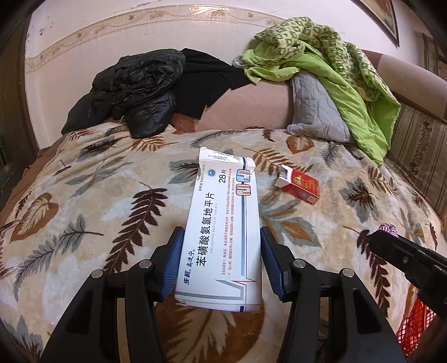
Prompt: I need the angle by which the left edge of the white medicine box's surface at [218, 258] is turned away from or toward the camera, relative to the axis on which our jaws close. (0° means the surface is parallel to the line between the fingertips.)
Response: 1° toward

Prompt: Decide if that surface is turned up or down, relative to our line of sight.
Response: Up

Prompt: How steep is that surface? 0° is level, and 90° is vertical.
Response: 10°

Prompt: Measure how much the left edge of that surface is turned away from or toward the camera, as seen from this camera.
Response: 1° toward

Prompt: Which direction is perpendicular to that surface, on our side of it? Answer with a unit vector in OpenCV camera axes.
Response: (0.04, -0.69, -0.72)

